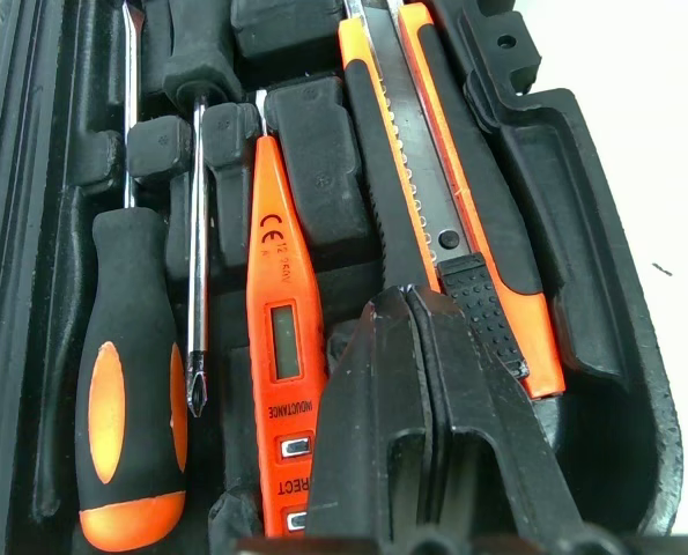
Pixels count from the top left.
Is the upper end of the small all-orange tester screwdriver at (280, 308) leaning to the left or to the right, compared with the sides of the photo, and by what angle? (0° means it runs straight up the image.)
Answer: 4° left
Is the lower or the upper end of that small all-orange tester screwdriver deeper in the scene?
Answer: Upper
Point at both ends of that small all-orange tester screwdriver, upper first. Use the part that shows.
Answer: (267, 90) and (296, 534)
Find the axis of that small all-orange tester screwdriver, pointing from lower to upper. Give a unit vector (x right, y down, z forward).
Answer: (-0.11, -0.92, 0.38)
